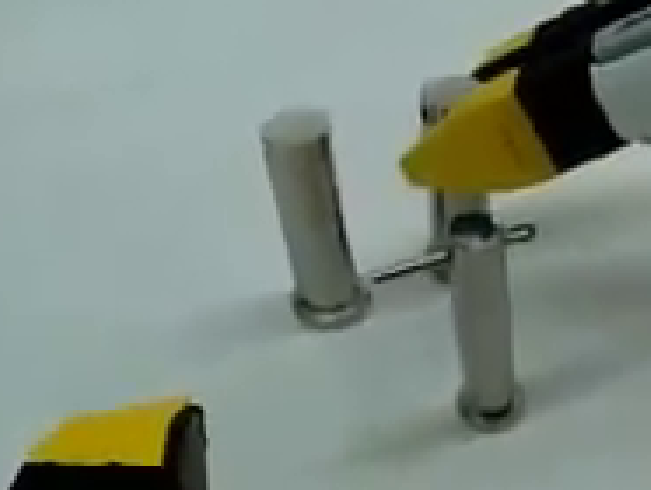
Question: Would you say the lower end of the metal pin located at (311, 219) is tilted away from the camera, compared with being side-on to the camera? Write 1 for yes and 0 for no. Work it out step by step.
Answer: Ends: lower (338, 327); upper (289, 109)
Axis, upper to lower (right, down, forward): x=0.17, y=0.79, z=0.59
Result: 1

